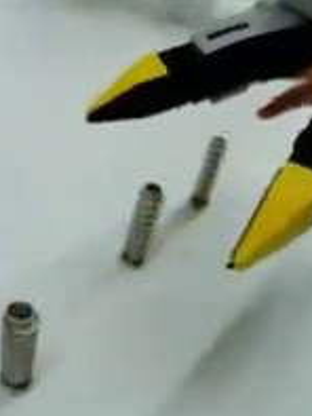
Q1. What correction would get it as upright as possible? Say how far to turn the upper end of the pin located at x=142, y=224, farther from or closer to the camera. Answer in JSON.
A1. {"turn": "none", "degrees": 0}

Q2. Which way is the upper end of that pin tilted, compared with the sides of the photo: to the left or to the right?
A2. right

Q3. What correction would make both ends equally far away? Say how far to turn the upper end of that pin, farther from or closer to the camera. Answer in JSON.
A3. {"turn": "farther", "degrees": 39}

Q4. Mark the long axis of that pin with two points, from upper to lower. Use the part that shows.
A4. x=155, y=184 and x=130, y=264

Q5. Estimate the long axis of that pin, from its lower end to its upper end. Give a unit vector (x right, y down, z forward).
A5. x=0.24, y=-0.77, z=-0.59

